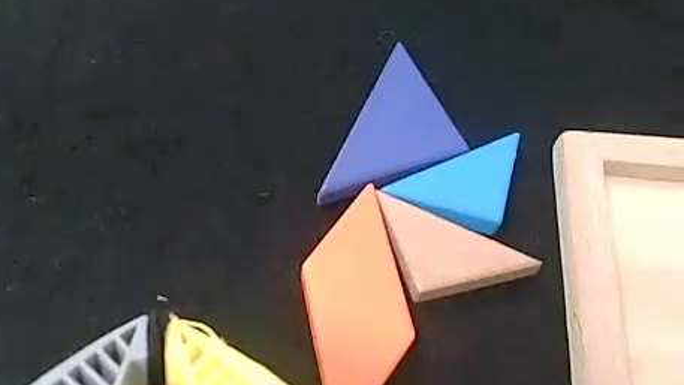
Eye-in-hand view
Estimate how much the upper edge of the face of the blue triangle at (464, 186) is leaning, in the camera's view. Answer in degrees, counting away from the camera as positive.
34
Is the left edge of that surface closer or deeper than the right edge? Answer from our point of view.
closer
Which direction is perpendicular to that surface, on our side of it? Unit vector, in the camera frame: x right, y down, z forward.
x=0.10, y=-0.54, z=-0.84
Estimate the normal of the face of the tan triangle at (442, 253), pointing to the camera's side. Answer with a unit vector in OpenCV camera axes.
x=0.14, y=-0.52, z=-0.84
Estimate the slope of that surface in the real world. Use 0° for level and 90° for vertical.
3 degrees
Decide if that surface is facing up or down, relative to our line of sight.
up
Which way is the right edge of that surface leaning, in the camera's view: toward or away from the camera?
away
